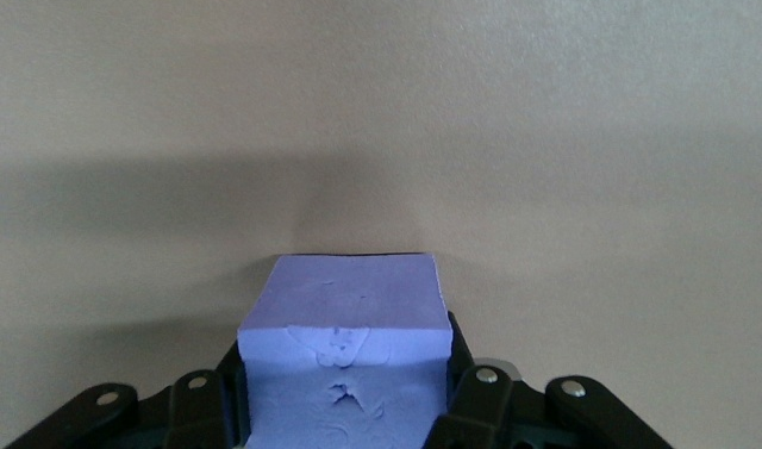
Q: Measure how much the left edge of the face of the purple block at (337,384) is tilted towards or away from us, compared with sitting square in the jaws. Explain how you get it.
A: Normal (right, down, forward): [0.00, 0.29, -0.96]
Line between the fingertips: [1.00, -0.01, 0.00]
Result: 0°.
